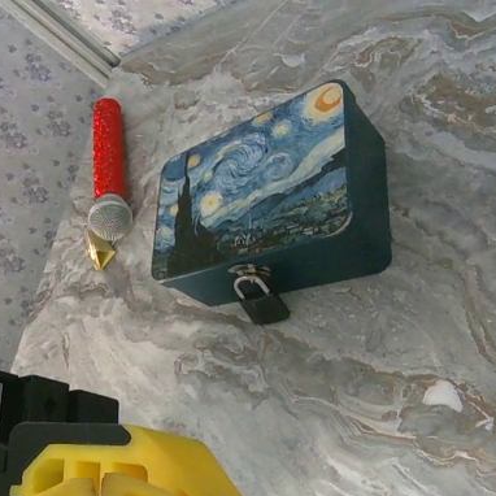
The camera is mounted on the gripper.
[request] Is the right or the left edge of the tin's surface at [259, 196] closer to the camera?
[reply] right
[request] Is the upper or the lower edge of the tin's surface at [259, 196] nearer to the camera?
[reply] lower
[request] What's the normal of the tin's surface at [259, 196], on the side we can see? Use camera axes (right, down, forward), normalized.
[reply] (-0.53, -0.39, -0.75)
